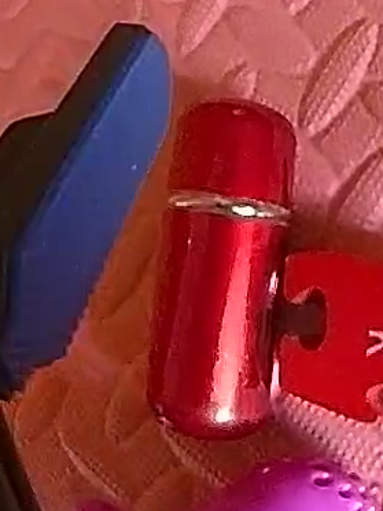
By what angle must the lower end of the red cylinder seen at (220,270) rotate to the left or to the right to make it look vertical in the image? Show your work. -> Ends: lower (200,438); upper (244,101)
Result: Turn it 7 degrees right.
